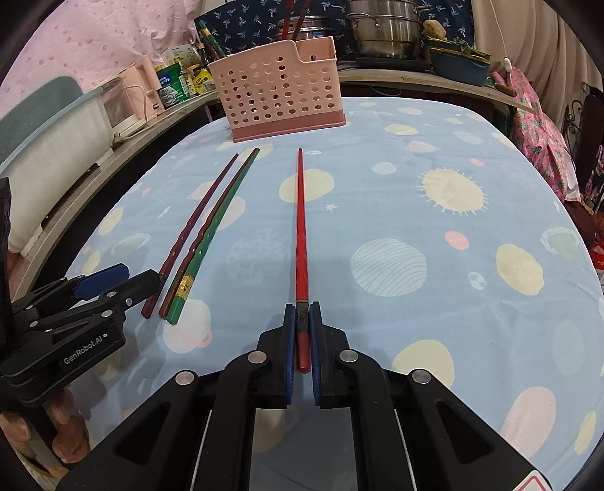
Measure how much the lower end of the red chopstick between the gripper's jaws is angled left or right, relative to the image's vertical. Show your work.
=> Ends: lower column 303, row 373; upper column 300, row 148
Result: 1° right
